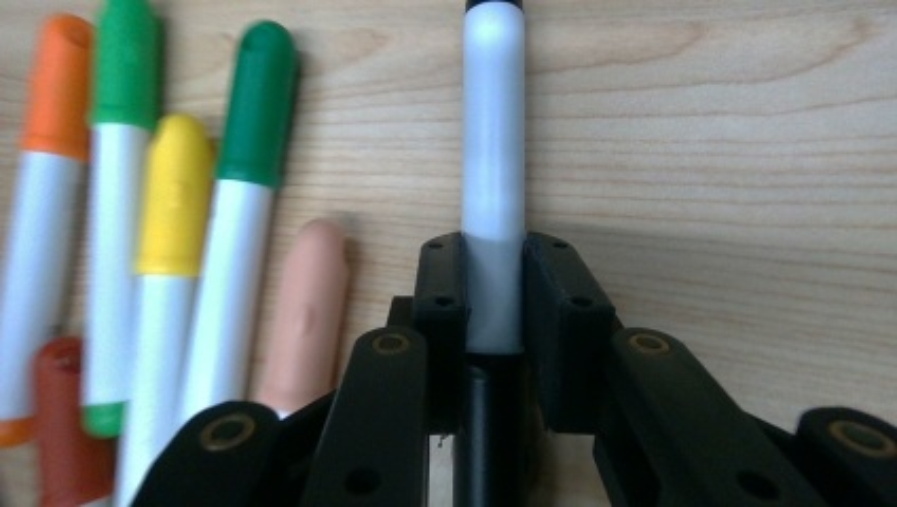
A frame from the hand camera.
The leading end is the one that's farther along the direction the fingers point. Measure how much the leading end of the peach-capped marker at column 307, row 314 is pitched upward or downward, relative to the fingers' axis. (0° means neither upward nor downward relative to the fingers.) 63° up
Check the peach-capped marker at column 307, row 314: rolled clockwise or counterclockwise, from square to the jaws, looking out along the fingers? CW
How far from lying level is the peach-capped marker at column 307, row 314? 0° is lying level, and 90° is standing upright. 4°
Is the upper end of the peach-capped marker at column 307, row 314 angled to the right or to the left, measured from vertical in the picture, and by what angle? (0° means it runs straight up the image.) 11° right
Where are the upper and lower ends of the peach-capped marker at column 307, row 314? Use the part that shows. column 326, row 220 and column 287, row 415
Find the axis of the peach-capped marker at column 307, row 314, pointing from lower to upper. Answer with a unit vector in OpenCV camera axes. x=0.15, y=-0.98, z=0.16
